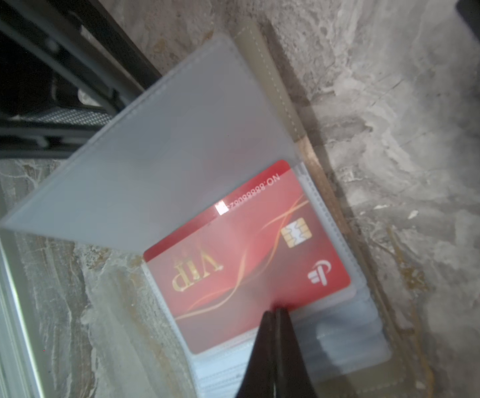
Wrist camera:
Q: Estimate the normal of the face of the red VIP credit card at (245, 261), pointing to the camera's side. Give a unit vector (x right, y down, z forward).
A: x=-0.39, y=0.07, z=-0.92
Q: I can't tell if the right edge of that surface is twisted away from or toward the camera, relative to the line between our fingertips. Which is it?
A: Toward
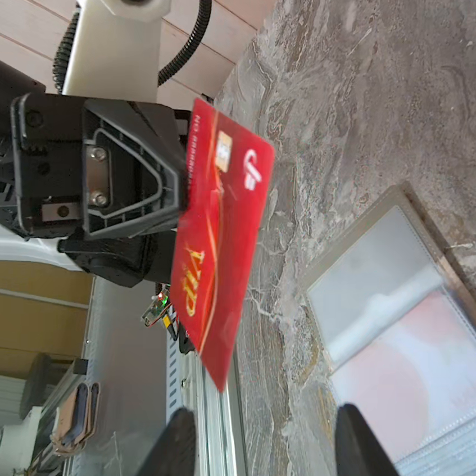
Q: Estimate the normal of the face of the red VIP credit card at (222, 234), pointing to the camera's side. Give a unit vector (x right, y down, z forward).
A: x=-0.87, y=0.06, z=-0.49
